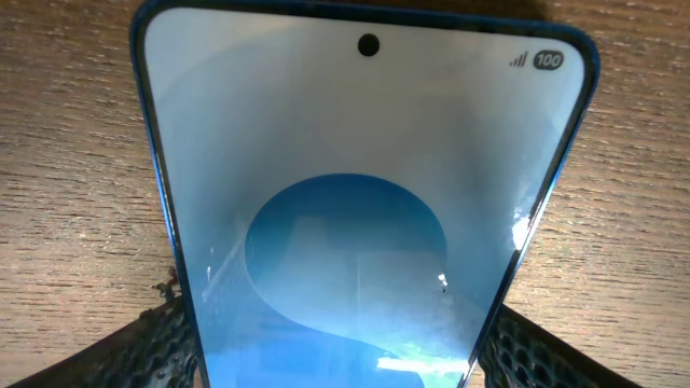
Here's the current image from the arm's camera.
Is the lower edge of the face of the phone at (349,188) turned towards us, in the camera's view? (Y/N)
N
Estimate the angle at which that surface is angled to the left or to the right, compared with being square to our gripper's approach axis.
left by 1°
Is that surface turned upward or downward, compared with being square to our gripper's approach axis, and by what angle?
down by 1°
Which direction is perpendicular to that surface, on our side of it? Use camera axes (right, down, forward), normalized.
x=-0.02, y=0.45, z=-0.89
